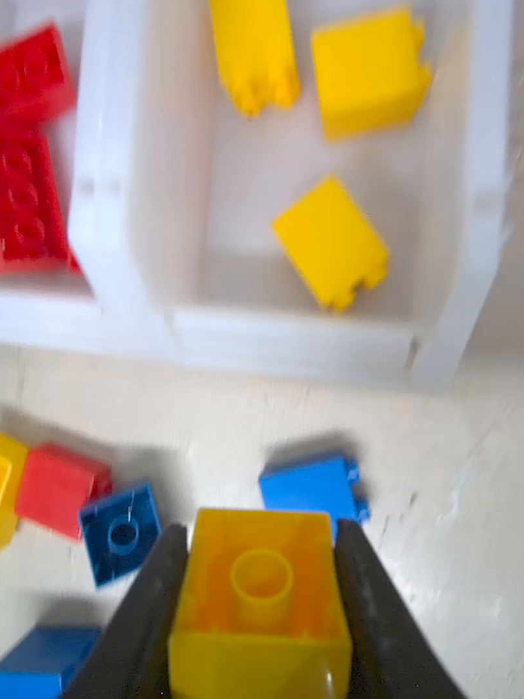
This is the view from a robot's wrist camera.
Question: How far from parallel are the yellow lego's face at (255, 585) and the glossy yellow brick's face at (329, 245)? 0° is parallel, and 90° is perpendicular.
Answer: 65 degrees

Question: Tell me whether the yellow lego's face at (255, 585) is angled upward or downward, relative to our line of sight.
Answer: upward

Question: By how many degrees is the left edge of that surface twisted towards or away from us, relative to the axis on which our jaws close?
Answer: towards us by 7 degrees

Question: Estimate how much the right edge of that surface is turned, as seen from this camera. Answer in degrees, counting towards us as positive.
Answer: -7

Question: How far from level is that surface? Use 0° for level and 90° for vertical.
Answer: 65 degrees

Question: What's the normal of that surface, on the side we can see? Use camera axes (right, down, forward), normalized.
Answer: (0.12, -0.86, -0.50)

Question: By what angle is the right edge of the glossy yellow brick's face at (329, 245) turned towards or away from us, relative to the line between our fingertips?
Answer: towards us by 10 degrees

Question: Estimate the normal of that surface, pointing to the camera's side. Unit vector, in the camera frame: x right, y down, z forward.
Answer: (-0.16, 0.07, -0.98)

